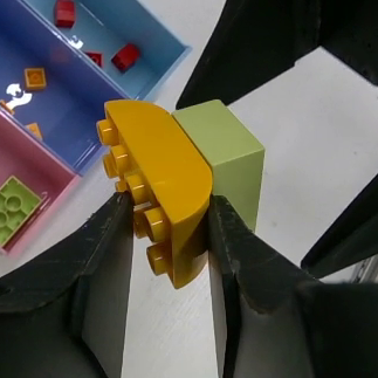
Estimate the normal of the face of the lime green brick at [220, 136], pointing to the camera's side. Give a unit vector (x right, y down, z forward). (0.00, -0.73, -0.69)
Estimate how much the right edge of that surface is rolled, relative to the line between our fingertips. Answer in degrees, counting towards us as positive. 0
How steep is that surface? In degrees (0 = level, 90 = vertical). 46°.
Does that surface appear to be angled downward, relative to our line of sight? No.
